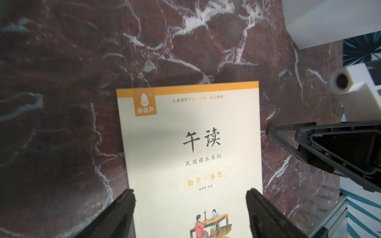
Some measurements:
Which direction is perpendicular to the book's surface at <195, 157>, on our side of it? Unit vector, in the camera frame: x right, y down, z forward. [0.48, 0.02, -0.88]
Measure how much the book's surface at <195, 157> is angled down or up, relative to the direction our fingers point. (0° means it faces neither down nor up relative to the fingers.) Up by 25 deg.
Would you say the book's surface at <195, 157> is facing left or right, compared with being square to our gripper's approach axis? Right.
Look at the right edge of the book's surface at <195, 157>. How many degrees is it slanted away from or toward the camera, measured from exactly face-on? Away by 31 deg.
